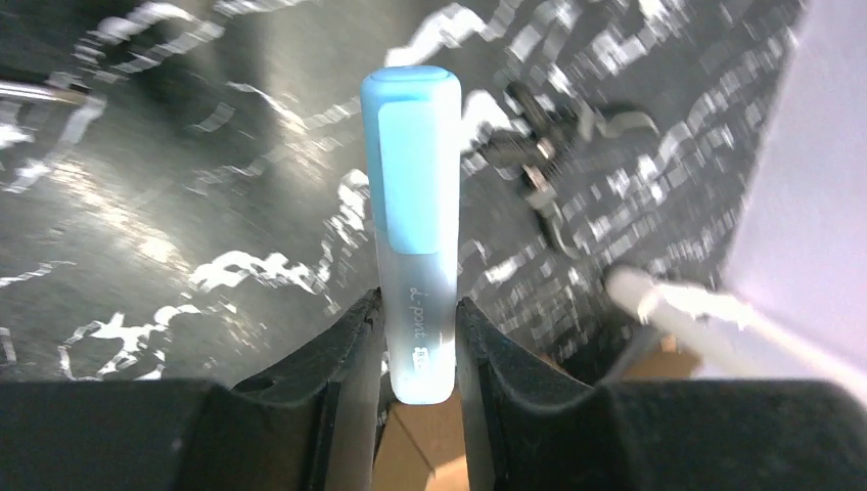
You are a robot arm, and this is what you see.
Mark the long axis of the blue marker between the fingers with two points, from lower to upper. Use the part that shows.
[423, 404] and [412, 67]
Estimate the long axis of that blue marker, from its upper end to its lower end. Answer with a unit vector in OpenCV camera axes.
[0.00, 0.81, 0.59]
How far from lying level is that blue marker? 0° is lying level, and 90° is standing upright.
0 degrees.
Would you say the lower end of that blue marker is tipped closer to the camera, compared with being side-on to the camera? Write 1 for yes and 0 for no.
0
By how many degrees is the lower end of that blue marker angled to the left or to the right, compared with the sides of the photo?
2 degrees right.
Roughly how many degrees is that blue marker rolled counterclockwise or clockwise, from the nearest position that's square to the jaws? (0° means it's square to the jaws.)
1 degree CCW.
